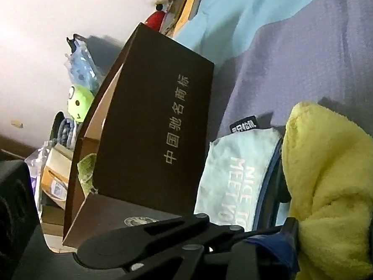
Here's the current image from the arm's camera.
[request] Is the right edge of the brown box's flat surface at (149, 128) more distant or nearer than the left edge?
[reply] more distant
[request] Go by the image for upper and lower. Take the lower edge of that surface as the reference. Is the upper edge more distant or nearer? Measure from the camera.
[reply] more distant
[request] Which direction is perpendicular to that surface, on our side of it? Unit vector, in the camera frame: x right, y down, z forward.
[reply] (0.48, -0.38, -0.79)
